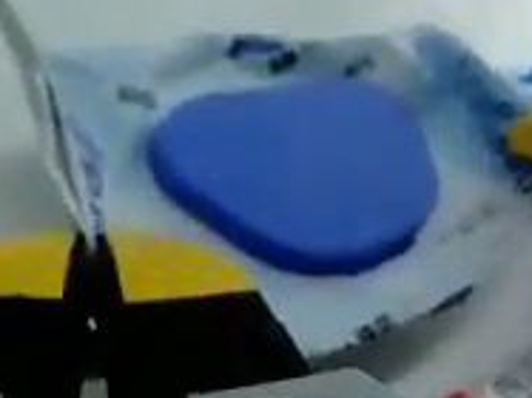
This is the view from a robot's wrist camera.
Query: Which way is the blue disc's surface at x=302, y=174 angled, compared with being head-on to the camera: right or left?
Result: right
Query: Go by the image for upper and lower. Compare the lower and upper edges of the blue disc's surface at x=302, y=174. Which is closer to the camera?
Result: lower
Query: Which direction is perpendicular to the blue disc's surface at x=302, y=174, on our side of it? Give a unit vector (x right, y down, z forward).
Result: [0.44, -0.56, -0.70]
